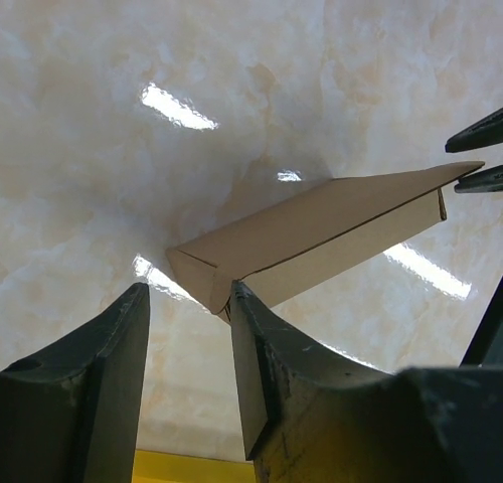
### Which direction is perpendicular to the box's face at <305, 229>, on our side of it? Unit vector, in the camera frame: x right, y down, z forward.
(-0.30, -0.92, -0.27)

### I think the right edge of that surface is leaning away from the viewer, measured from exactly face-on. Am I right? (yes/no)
No

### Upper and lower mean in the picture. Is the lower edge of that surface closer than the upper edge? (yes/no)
Yes

